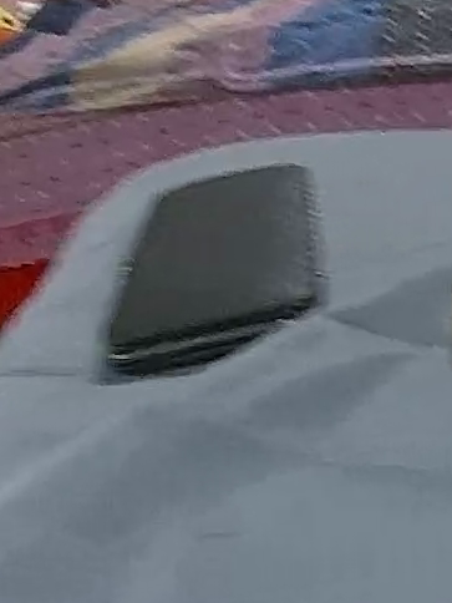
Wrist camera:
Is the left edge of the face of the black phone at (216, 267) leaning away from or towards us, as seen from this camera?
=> Away from us
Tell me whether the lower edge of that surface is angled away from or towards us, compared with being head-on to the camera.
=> Towards us
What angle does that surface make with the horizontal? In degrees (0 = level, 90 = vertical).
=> 2°
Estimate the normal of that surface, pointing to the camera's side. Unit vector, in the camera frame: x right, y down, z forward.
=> x=-0.23, y=-0.86, z=-0.46
